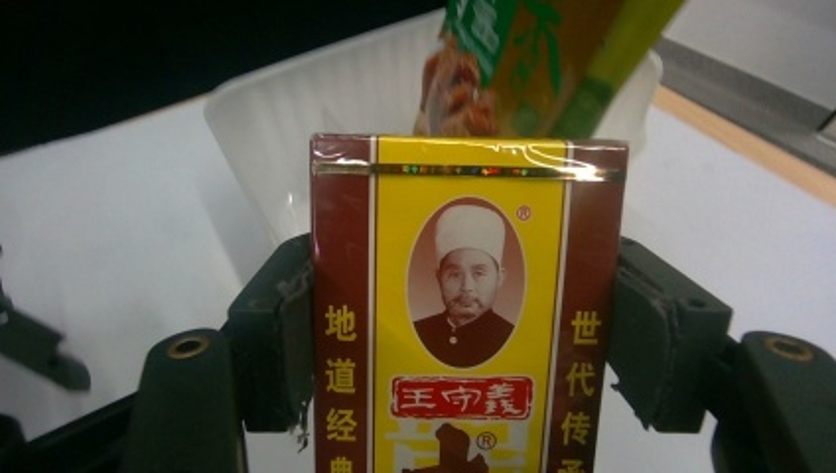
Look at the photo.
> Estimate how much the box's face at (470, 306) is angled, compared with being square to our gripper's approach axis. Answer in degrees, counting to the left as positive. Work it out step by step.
Normal (right, down, forward): x=0.00, y=0.12, z=-0.99
Fingers: x=-0.01, y=-0.31, z=0.95
Result: 1
